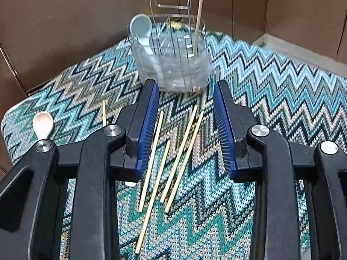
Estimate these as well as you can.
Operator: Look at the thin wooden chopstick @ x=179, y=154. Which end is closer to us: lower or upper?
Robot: lower
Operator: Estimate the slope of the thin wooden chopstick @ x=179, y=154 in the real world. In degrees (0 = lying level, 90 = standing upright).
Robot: 0 degrees
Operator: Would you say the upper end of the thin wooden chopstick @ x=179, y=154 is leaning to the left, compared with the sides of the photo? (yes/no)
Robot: no
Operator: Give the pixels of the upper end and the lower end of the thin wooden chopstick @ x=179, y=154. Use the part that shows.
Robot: x=196, y=105 and x=161, y=203
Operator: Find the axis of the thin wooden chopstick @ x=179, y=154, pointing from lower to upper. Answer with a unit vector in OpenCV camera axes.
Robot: x=0.30, y=-0.79, z=0.53
